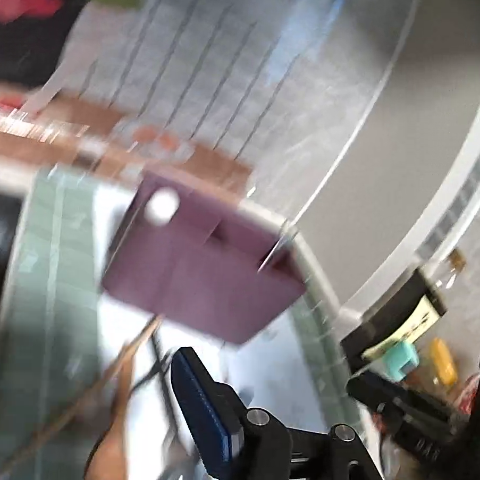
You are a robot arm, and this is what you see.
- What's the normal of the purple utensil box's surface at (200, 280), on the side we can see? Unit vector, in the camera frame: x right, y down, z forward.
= (0.19, 0.62, -0.76)
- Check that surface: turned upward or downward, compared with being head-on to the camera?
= downward
